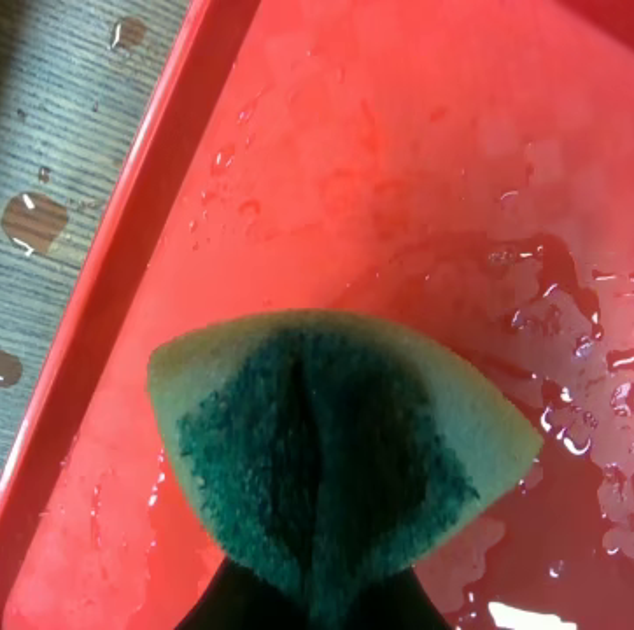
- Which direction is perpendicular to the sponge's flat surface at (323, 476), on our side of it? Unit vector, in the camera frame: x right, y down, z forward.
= [0.02, -0.41, -0.91]
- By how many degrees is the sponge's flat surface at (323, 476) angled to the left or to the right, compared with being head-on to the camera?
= 2° right.
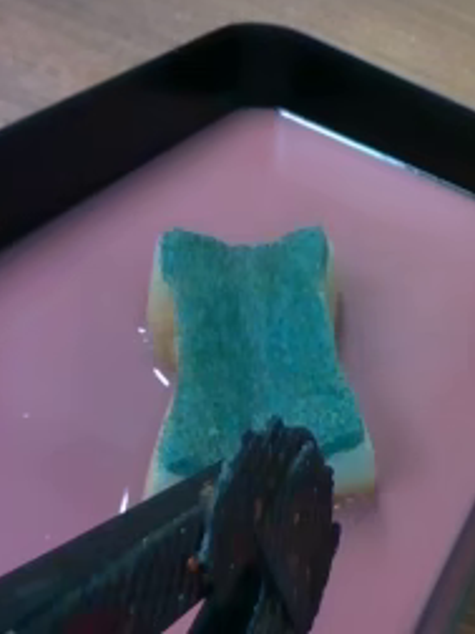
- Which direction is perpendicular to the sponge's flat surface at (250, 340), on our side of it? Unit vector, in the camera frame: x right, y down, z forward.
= [-0.04, -0.63, -0.78]
